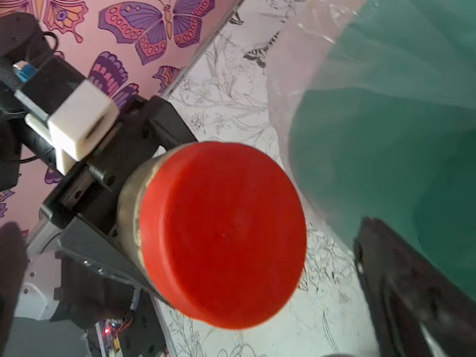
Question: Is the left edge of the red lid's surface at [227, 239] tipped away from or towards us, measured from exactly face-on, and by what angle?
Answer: Towards by 24 degrees.

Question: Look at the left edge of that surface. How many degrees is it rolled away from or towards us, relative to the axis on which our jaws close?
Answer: Towards by 18 degrees.

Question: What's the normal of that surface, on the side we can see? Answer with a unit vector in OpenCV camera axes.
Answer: x=0.44, y=0.04, z=-0.90

